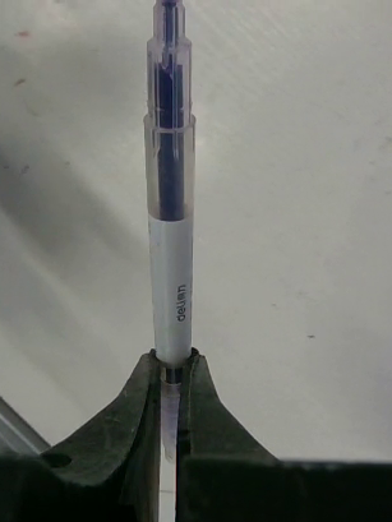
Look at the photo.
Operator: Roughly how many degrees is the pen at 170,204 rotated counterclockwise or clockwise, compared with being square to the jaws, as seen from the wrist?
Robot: clockwise by 2°
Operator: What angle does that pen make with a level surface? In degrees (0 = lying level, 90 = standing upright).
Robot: 18°
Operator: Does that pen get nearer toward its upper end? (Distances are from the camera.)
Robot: yep
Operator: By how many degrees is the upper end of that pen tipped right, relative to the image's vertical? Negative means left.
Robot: 0
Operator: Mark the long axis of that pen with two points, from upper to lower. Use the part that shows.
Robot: 169,0 and 172,383
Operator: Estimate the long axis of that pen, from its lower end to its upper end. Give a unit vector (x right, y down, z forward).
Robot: x=0.03, y=-0.79, z=-0.61
